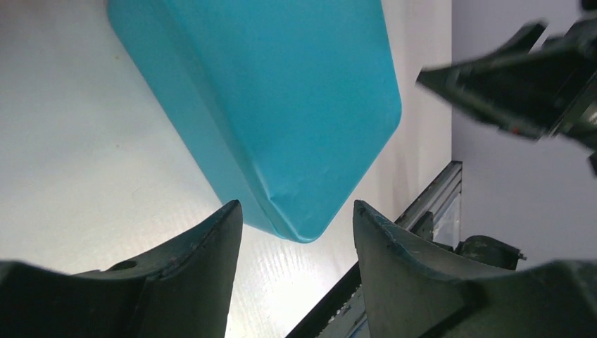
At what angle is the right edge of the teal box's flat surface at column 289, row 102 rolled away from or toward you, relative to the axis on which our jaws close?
47° away
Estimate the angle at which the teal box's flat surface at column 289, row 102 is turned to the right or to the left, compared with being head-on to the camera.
45° right
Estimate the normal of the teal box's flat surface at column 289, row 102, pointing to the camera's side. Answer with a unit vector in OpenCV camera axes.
x=0.72, y=0.07, z=-0.69
